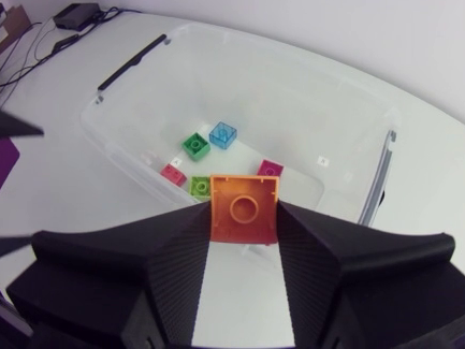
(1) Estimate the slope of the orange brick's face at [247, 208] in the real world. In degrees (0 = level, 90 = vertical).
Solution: 26 deg.
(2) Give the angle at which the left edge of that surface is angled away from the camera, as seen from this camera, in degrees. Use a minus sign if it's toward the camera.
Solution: 0
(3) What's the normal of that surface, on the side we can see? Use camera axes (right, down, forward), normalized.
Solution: x=-0.07, y=0.02, z=-1.00
